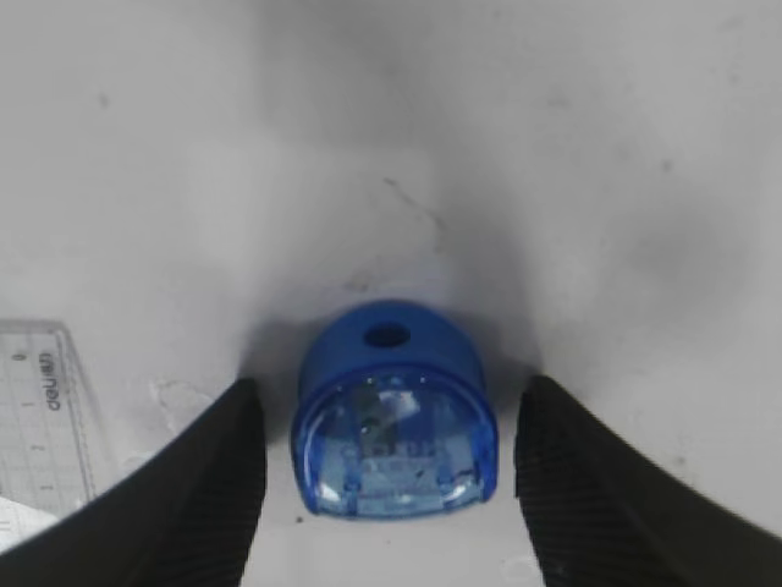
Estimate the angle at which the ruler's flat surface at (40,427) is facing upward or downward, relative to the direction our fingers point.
Downward by 3°.

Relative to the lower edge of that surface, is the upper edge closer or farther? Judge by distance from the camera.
Closer.

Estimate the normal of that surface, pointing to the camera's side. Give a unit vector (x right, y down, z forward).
(0.08, 0.50, -0.87)

